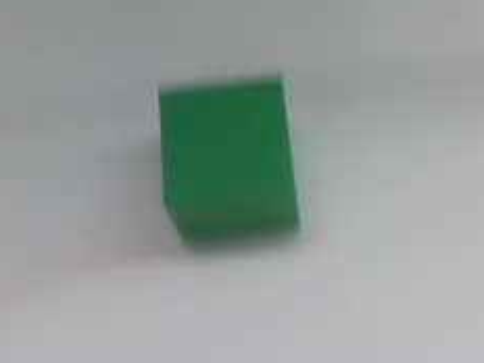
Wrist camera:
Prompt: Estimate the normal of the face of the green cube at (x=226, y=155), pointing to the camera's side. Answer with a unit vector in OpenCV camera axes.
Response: [-0.08, -0.31, -0.95]

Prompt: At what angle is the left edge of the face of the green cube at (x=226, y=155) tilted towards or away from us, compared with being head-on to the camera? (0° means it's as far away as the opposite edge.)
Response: 6 degrees away from us

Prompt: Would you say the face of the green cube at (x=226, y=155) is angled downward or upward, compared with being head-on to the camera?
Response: upward

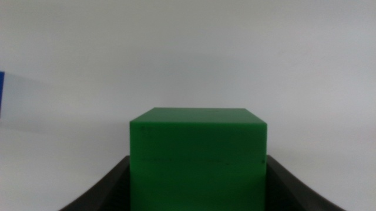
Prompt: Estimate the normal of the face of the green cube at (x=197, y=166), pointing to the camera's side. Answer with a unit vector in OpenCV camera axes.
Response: [0.01, 0.13, -0.99]

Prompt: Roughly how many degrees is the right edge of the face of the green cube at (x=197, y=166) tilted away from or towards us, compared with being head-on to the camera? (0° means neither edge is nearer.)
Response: 2 degrees away from us

